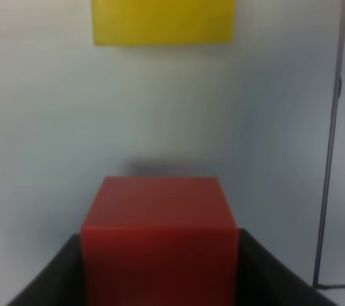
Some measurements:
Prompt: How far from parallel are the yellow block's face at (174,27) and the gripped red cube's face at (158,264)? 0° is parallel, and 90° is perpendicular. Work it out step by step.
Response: Normal (right, down, forward): x=0.13, y=0.27, z=-0.96
Other normal: x=0.06, y=0.23, z=-0.97
Result: 4 degrees

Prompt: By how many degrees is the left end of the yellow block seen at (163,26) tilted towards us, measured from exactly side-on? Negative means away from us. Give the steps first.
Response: Ends: left (94,25); right (233,26)
Axis, right to left (right, down, forward): x=-0.99, y=0.00, z=-0.12
Result: 5

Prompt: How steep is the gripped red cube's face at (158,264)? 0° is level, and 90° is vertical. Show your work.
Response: Normal (right, down, forward): x=0.06, y=0.23, z=-0.97
Up: x=0.13, y=0.28, z=-0.95
Result: 5 degrees

